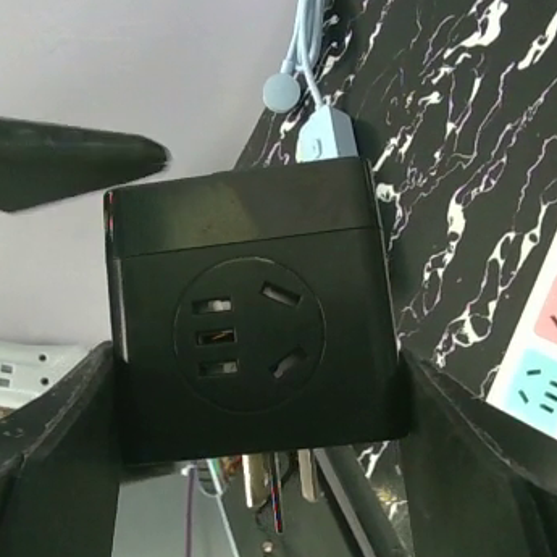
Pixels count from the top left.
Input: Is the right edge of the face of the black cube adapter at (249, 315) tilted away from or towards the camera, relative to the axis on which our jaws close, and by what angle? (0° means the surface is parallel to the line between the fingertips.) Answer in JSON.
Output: {"direction": "towards", "degrees": 4}
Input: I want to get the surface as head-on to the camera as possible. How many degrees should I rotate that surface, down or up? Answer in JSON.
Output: {"turn": "down", "degrees": 6}
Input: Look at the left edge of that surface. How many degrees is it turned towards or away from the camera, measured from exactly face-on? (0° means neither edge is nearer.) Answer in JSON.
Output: {"direction": "away", "degrees": 6}
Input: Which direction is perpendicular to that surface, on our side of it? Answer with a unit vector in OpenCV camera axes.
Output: [-0.06, -0.16, -0.99]
